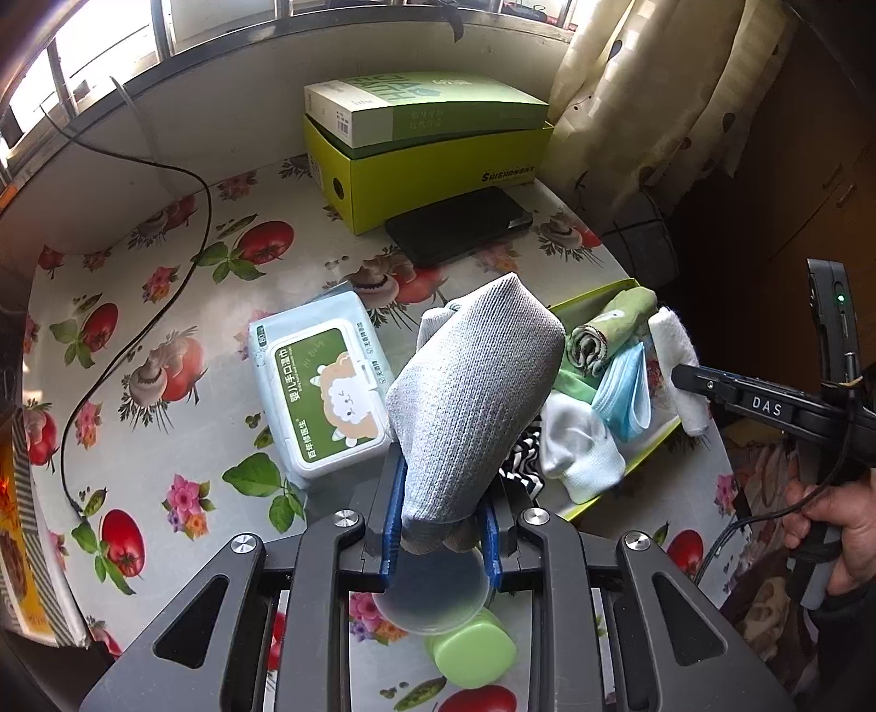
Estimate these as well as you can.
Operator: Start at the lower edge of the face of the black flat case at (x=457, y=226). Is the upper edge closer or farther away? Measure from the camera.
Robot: farther away
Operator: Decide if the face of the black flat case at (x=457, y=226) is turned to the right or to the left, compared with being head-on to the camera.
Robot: to the right
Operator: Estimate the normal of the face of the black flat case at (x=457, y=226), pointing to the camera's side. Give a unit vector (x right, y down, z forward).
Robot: x=0.12, y=-0.41, z=-0.91
